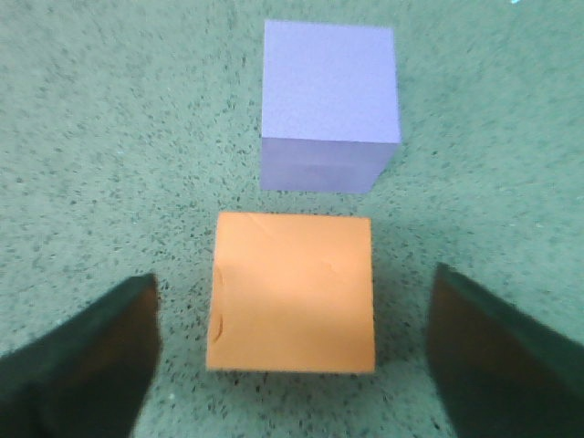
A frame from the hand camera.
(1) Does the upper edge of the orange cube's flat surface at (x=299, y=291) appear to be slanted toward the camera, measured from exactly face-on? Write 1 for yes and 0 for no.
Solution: 0
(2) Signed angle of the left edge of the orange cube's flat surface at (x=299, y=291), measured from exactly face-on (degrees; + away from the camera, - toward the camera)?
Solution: -4
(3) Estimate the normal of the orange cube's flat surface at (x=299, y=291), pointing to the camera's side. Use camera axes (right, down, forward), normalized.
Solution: x=0.06, y=-0.33, z=-0.94
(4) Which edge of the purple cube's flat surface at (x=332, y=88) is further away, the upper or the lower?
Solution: upper
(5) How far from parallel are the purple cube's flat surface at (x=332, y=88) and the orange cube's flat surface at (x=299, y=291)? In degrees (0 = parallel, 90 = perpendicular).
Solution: 2 deg
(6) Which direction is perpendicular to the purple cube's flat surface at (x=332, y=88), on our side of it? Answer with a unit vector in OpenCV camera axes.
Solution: x=0.05, y=-0.30, z=-0.95
